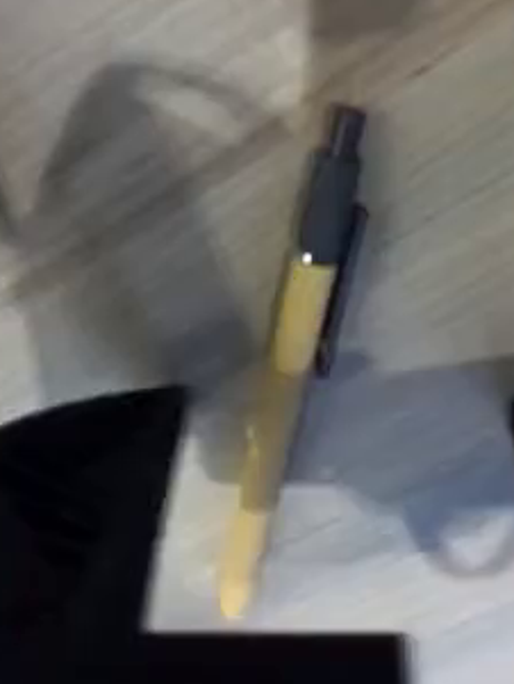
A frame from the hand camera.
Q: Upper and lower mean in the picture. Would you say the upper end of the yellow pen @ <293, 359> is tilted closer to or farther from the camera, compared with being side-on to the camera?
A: closer
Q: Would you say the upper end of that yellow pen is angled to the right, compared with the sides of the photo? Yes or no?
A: yes
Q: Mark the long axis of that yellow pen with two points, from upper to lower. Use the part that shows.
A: <358, 109> and <225, 616>
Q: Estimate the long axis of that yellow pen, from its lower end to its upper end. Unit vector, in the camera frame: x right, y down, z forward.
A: (0.20, -0.84, -0.50)
